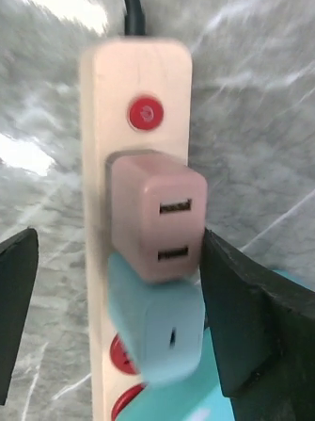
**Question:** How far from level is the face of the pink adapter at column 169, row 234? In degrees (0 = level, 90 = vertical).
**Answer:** 17°

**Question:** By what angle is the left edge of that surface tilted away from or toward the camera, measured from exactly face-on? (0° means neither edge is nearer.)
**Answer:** toward the camera by 24°

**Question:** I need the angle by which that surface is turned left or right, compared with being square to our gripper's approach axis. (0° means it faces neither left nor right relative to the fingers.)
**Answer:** right by 19°

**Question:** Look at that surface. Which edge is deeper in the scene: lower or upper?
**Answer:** the lower edge

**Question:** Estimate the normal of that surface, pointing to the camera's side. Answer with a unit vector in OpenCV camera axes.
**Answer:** [0.35, 0.36, -0.87]

